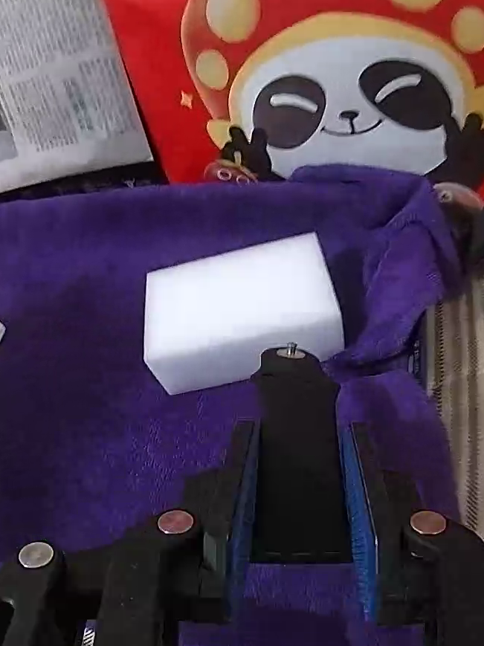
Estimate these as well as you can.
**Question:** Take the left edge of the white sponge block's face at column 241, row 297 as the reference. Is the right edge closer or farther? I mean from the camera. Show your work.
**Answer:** Normal (right, down, forward): [-0.22, -0.55, -0.80]
Result: closer

